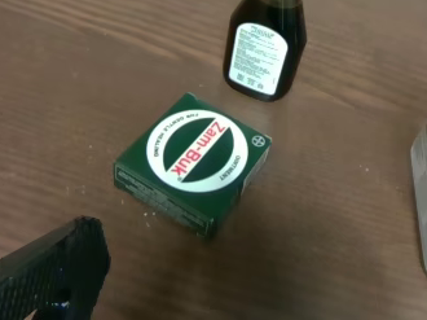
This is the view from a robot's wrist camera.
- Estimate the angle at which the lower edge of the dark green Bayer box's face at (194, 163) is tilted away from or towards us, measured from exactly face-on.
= 28° towards
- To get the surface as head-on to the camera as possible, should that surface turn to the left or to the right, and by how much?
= Turn it 3° left
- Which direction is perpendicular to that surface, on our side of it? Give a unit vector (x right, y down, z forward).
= (0.08, -0.48, -0.87)
